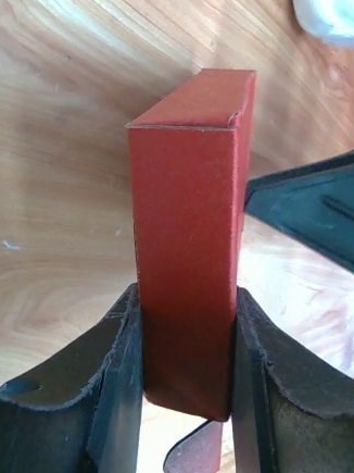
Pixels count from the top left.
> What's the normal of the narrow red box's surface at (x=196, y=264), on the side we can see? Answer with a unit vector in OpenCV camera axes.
x=-0.21, y=0.40, z=-0.89
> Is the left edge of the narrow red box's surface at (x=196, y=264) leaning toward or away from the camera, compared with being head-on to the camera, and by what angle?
Away by 11 degrees.
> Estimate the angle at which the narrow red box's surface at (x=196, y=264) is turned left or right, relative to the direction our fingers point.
Left by 12 degrees.
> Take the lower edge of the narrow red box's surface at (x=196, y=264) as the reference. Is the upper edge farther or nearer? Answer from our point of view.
Nearer.
